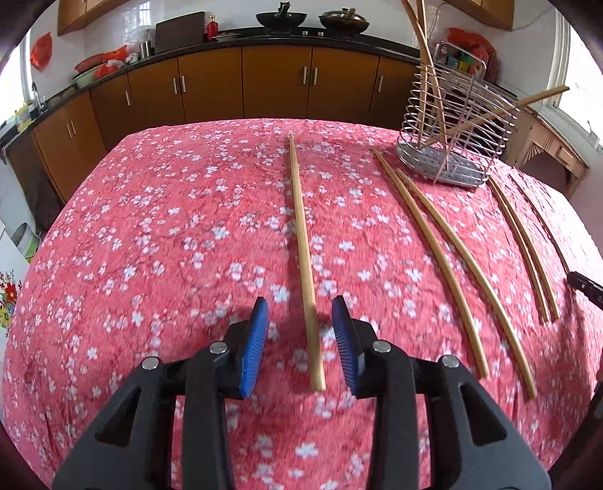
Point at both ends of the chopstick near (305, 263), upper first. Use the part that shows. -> (291, 134) and (318, 391)
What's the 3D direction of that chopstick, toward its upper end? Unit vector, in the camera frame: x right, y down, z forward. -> x=-0.08, y=-0.79, z=0.61
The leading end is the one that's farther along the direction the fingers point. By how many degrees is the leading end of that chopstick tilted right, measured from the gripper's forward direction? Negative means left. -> -5
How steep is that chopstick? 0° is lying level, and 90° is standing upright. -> 1°.
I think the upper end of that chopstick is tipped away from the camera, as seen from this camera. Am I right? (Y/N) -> Y
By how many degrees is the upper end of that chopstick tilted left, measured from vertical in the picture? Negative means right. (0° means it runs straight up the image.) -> 6
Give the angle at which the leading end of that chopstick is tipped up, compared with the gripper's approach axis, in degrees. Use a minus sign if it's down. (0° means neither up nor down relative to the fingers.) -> 37
